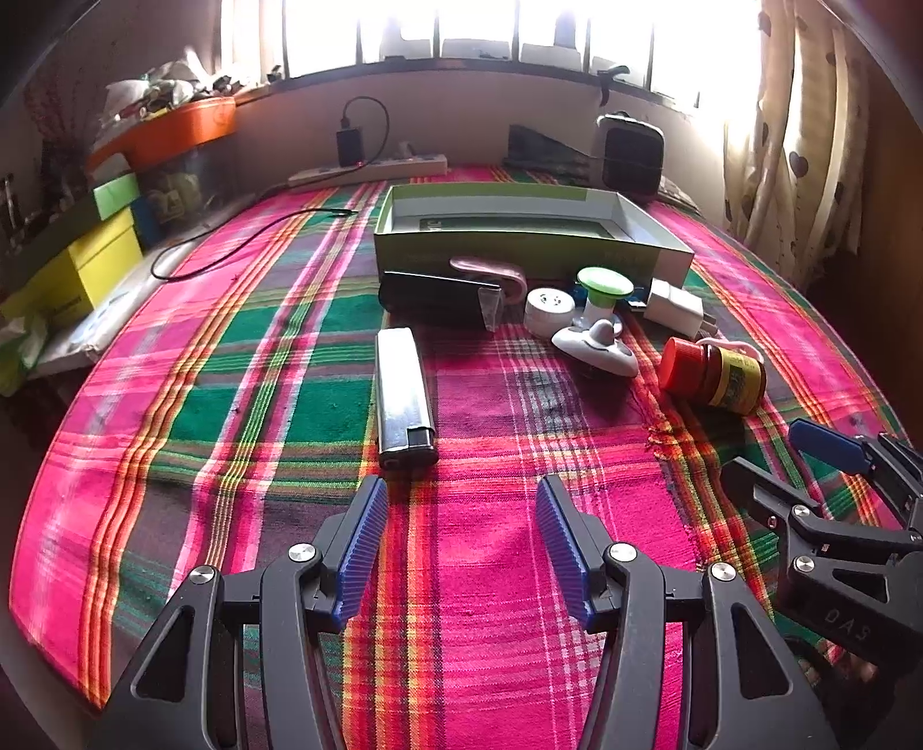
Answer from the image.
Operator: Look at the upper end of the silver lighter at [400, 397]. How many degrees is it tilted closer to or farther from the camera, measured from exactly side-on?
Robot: farther by 46°
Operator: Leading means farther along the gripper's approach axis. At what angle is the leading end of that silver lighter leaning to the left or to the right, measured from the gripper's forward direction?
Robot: left by 13°
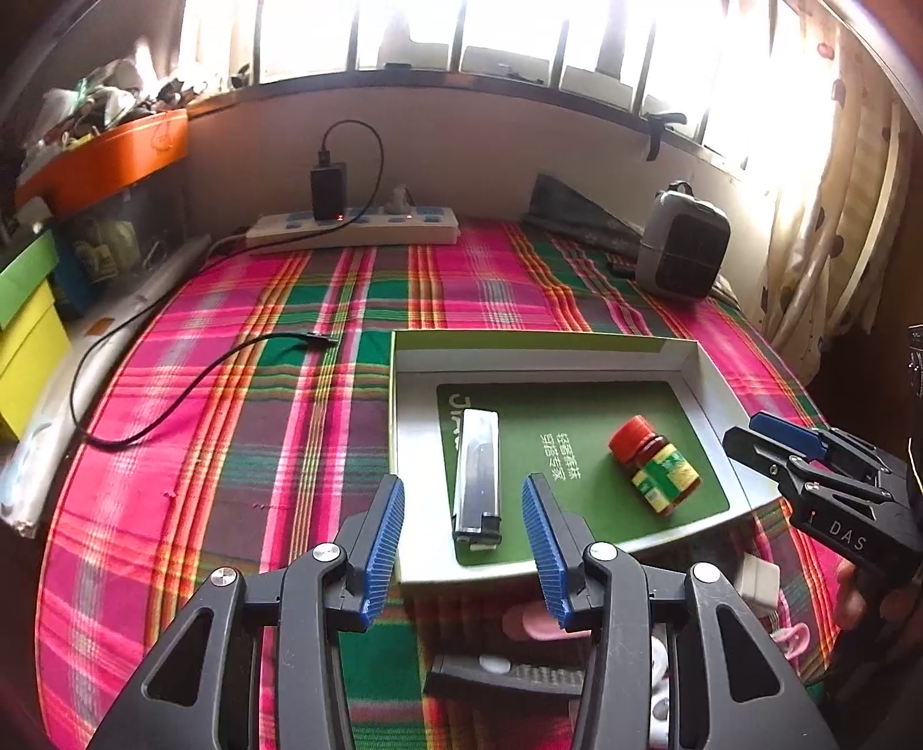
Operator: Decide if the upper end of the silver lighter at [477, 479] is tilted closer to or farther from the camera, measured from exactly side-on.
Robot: farther
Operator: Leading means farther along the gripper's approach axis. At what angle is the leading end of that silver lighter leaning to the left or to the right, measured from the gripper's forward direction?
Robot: right by 4°
